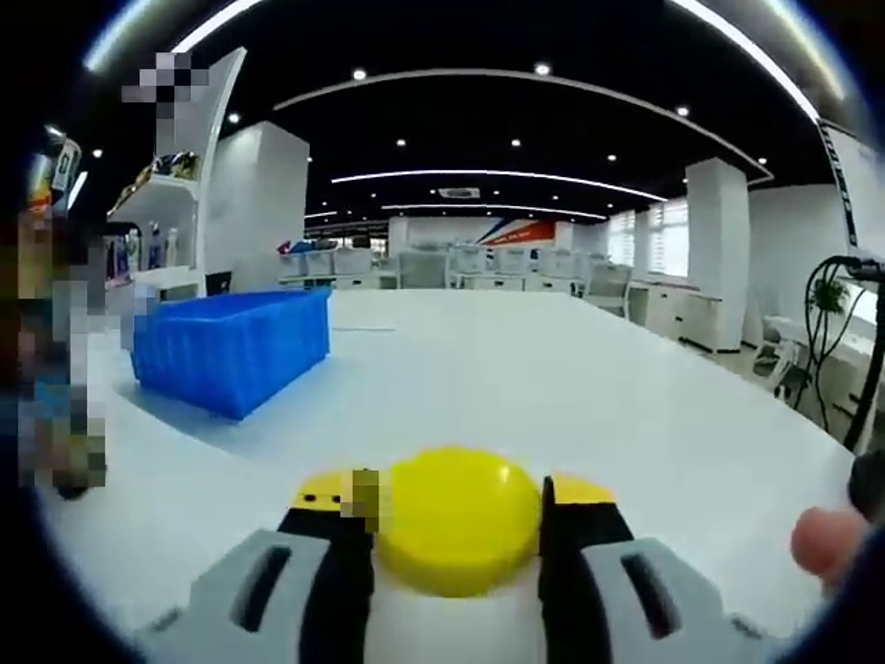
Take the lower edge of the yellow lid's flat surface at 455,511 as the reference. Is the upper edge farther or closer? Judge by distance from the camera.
farther
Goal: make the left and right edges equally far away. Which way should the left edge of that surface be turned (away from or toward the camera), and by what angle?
turn it away from the camera by 5 deg
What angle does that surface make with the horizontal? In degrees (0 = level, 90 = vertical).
6 deg
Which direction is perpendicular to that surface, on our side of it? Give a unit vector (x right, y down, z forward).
[0.05, -0.95, -0.31]
